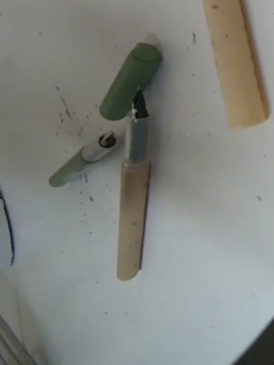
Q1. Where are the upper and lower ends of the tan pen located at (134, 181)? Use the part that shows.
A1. (140, 91) and (128, 280)

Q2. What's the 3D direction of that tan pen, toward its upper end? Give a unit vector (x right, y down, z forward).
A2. (-0.03, -0.78, -0.62)

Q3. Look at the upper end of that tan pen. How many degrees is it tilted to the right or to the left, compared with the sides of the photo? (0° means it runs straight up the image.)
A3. right by 3 degrees

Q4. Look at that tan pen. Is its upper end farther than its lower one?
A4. no

